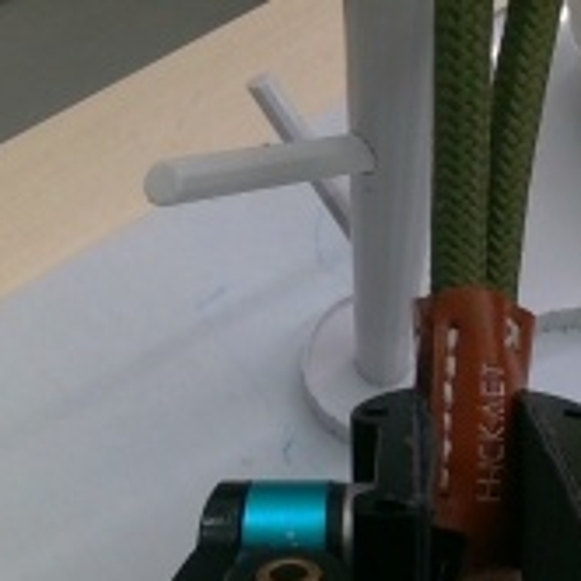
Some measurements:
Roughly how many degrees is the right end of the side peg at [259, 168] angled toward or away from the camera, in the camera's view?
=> 45° away
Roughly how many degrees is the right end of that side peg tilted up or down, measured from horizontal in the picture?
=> 9° up
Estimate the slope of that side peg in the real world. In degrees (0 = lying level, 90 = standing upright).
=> 34°
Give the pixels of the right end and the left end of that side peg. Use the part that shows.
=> [371, 150] and [144, 187]
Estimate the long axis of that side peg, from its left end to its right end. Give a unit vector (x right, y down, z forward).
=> [0.69, -0.24, 0.69]
